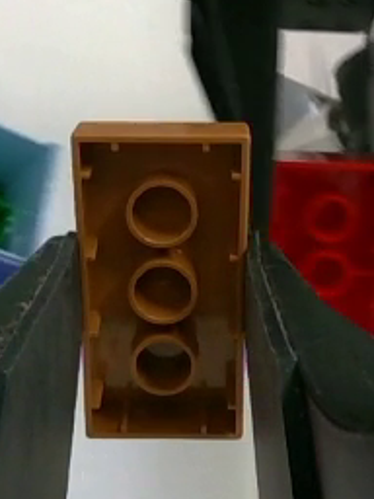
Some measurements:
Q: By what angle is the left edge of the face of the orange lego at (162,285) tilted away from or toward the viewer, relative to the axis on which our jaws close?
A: 3 degrees away from the viewer
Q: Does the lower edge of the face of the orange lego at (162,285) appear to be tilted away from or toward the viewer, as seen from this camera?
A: Away from the viewer
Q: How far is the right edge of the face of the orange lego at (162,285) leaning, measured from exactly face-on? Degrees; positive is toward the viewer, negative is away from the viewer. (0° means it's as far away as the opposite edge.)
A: 6
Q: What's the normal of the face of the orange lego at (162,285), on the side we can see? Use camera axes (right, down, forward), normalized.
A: (-0.06, 0.41, -0.91)
